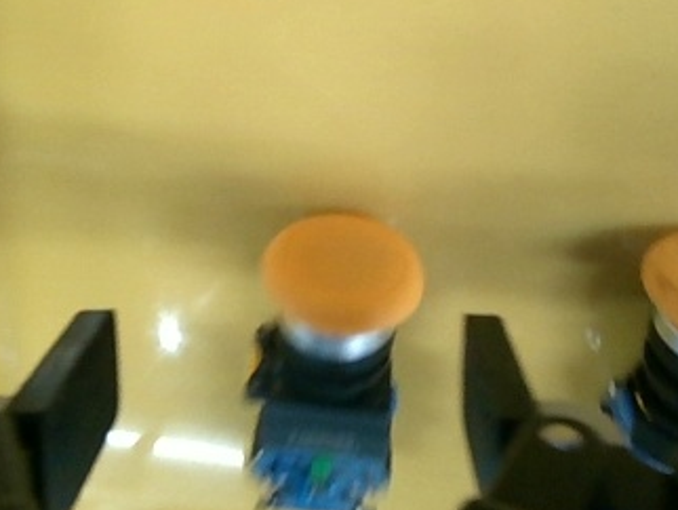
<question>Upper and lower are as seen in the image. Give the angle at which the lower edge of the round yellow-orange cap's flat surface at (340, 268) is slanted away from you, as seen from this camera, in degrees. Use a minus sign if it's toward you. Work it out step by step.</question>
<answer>Normal (right, down, forward): (0.01, -0.61, -0.79)
Result: -37</answer>
